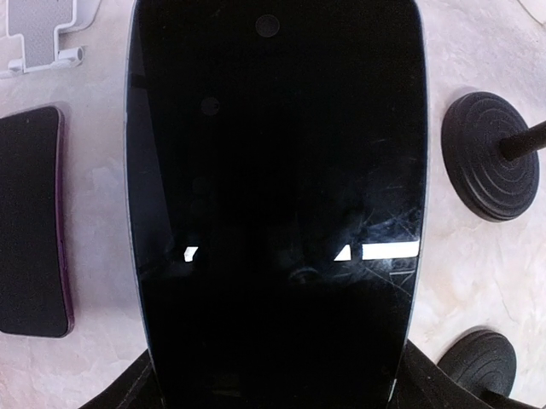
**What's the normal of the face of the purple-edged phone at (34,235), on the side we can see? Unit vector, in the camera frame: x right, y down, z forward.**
(0.17, -0.10, -0.98)

